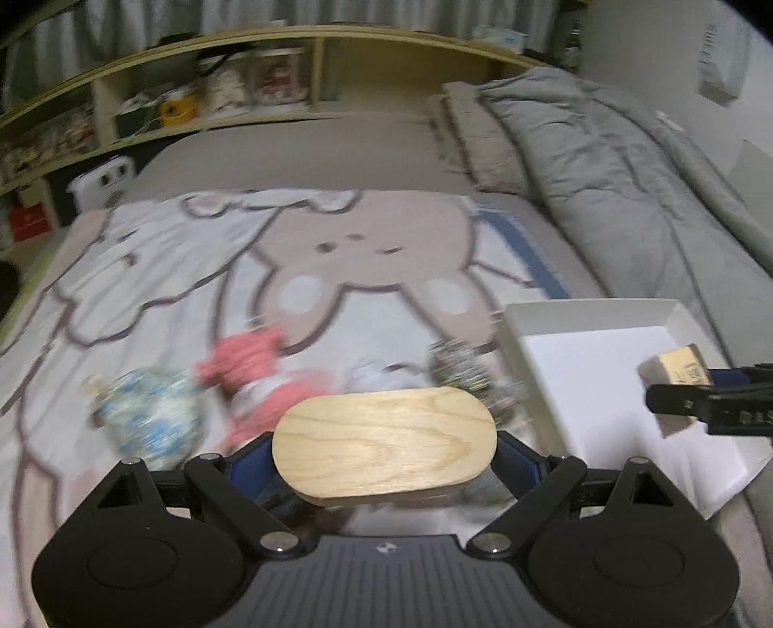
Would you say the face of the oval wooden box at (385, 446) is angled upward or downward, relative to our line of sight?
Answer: upward
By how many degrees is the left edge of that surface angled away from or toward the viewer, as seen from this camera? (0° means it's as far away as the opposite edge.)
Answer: toward the viewer by 2°
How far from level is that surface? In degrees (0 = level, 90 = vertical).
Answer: 6°
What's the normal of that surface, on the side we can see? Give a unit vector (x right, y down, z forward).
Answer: (0.04, -0.73, -0.68)
